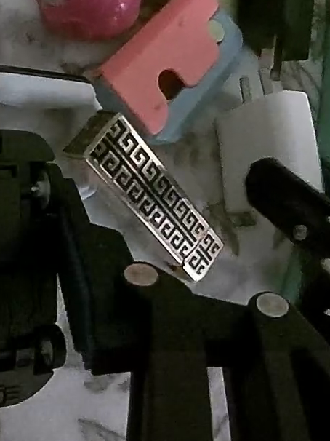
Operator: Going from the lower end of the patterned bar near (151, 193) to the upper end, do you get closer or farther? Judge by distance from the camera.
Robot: closer
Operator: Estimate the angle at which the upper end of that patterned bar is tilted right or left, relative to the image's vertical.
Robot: left by 40°
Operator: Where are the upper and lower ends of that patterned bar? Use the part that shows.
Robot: (89, 119) and (212, 268)
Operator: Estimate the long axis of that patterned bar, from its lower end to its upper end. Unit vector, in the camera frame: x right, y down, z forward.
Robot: x=-0.51, y=-0.59, z=-0.63
